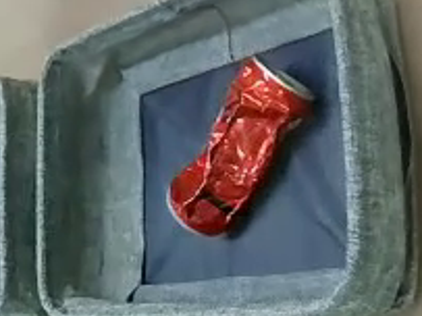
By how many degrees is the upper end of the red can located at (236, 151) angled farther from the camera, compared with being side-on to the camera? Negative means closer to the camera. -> -14
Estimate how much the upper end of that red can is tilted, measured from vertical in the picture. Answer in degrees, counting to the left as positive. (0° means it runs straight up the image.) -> -31
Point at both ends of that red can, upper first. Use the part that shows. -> (282, 72) and (188, 228)
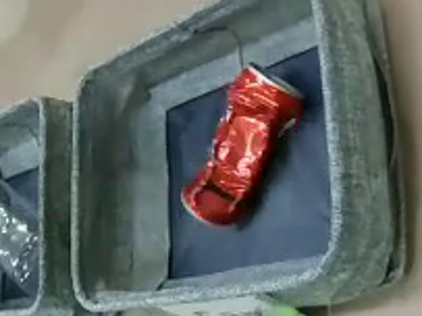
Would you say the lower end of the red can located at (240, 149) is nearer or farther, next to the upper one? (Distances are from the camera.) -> Farther.
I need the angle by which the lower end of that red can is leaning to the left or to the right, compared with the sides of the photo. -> Left by 25°.
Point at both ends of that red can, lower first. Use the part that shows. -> (205, 221) and (274, 76)
